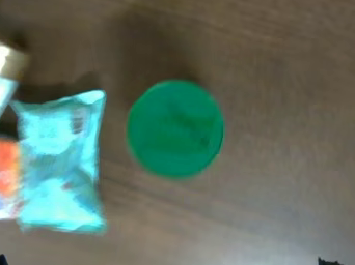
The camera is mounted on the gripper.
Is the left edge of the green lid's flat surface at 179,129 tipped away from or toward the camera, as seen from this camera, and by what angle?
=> 0 deg.
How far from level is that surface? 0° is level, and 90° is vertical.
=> 1 deg.
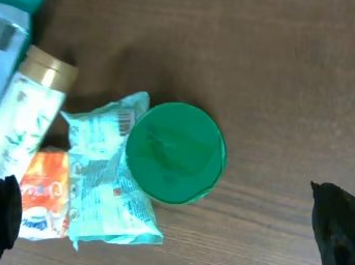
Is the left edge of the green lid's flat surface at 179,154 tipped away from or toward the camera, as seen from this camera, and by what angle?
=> 7 deg away from the camera.
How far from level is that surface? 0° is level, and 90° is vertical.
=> 2 deg.
